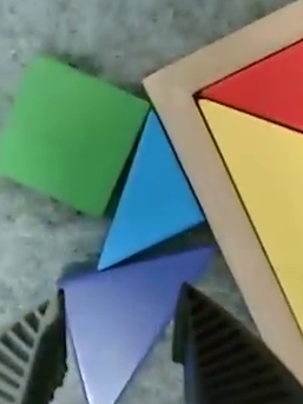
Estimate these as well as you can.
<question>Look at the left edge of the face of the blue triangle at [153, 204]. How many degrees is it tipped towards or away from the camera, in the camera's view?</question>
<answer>0 degrees</answer>
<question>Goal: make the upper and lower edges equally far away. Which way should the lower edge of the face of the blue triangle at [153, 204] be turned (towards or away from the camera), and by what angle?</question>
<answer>Turn it towards the camera by 4 degrees</answer>
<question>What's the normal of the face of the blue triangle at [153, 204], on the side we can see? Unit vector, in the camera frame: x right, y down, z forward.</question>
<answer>(0.00, 0.06, -1.00)</answer>
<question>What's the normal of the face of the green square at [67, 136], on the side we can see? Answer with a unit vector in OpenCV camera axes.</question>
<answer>(0.00, 0.08, -1.00)</answer>
